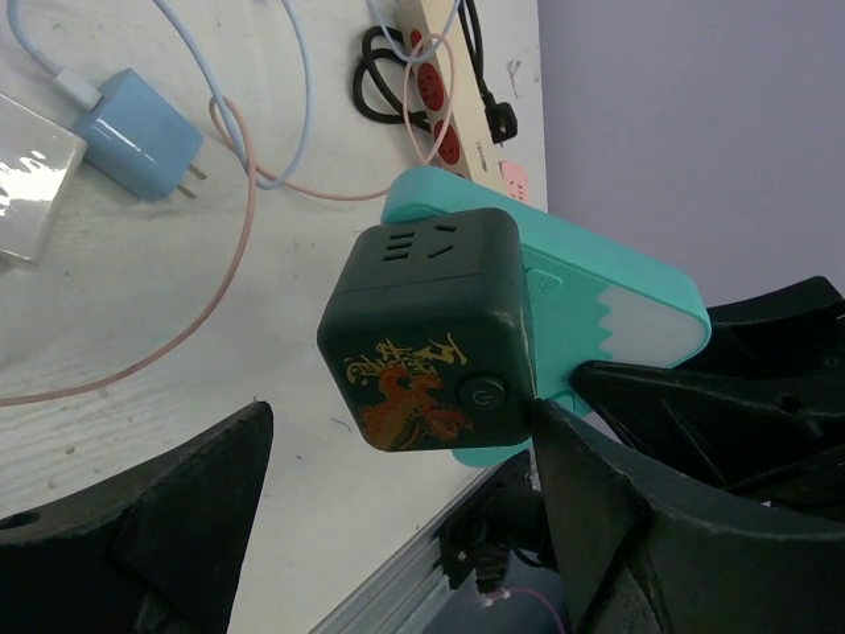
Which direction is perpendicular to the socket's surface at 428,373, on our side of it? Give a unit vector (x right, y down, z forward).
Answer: (-0.09, 0.61, -0.79)
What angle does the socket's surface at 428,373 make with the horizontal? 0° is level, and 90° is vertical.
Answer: 67 deg
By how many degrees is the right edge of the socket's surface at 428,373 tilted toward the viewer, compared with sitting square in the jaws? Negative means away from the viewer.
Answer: 5
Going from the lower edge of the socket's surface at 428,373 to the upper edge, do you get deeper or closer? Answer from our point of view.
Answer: closer
